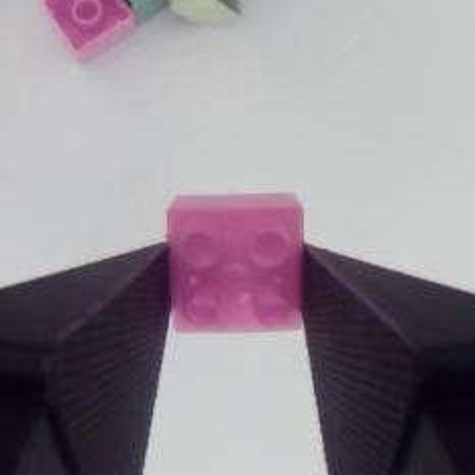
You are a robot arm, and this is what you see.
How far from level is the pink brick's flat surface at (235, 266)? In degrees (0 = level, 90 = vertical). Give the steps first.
Normal (right, down, forward): x=0.02, y=0.29, z=-0.96
Up: x=0.20, y=0.10, z=-0.97
Result: 15°
